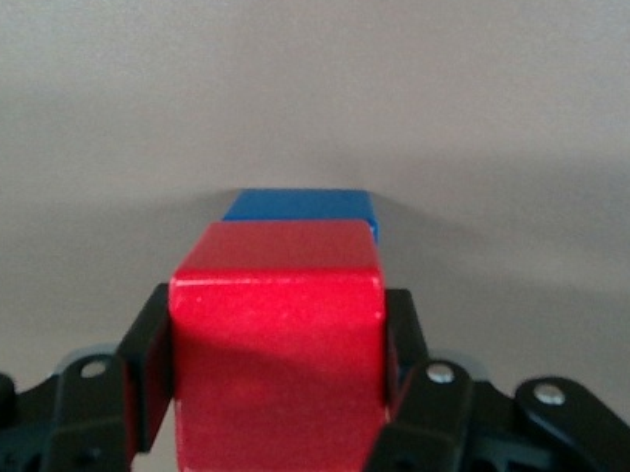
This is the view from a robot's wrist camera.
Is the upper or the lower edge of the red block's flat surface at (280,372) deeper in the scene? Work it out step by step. Normal (right, down, forward): (-0.01, 0.26, -0.97)
Result: lower
